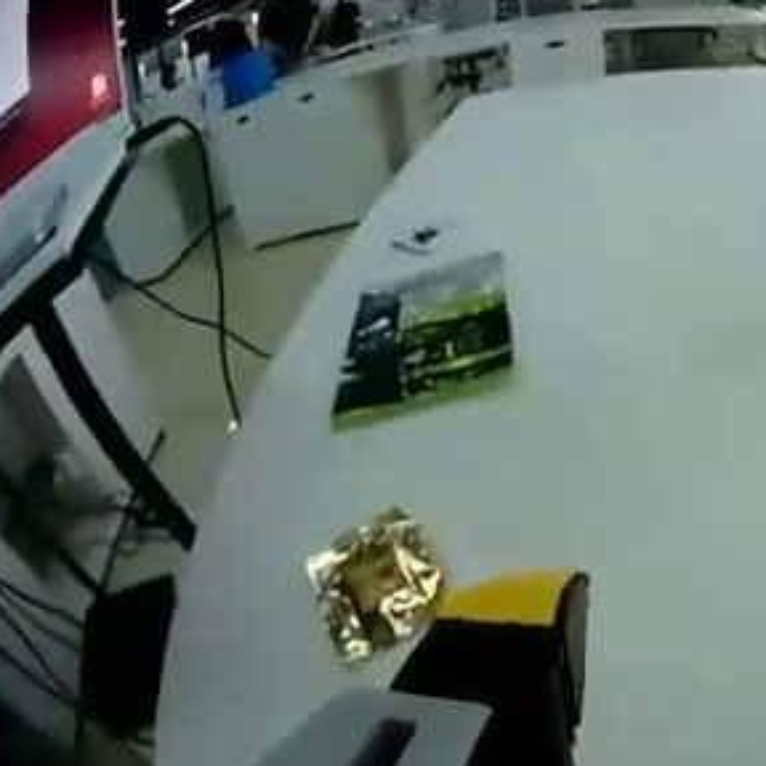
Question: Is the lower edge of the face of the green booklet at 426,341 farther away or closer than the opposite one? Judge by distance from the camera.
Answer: Closer.

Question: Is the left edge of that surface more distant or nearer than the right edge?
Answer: More distant.

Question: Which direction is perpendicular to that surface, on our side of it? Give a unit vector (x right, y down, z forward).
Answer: [-0.38, -0.74, -0.55]

